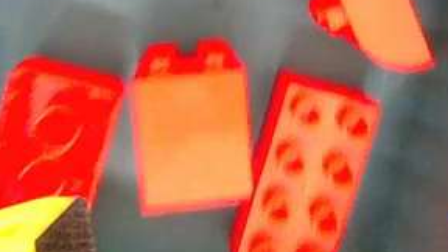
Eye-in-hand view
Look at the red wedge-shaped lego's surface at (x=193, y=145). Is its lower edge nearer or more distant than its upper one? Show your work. Normal (right, down, forward): [0.09, 0.29, -0.95]
Result: More distant.
